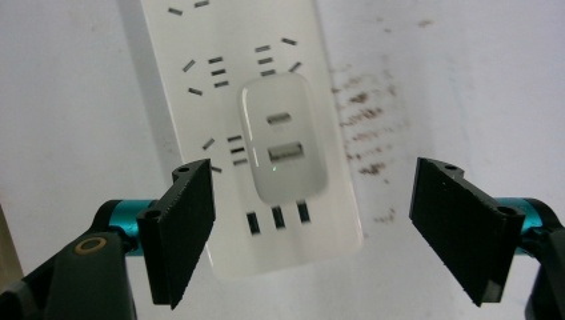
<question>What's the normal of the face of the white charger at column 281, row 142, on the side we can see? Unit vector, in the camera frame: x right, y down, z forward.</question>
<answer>[0.01, 0.08, -1.00]</answer>
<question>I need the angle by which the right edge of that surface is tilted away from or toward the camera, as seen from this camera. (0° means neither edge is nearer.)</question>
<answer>0 deg</answer>
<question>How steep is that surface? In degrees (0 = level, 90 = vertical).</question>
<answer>0 deg</answer>
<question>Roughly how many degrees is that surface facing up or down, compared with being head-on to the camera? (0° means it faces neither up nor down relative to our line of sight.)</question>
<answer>1 deg down</answer>
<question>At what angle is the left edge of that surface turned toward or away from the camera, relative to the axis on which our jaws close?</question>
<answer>0 deg</answer>
